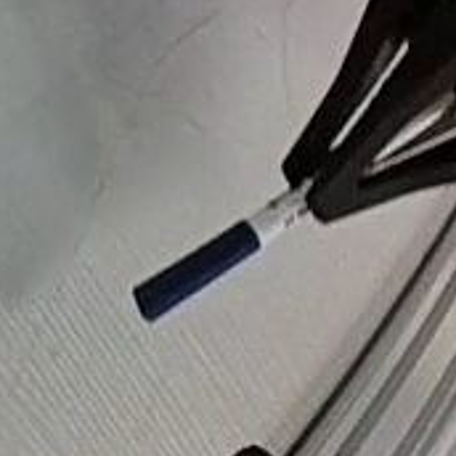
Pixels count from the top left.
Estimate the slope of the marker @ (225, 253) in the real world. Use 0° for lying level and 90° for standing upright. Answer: 32 degrees
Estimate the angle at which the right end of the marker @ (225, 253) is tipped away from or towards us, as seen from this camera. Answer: 6 degrees away
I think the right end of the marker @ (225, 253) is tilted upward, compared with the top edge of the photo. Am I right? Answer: yes
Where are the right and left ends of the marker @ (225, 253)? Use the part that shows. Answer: (310, 193) and (139, 309)
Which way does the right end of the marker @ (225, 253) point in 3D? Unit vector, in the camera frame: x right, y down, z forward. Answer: [0.83, -0.55, 0.13]
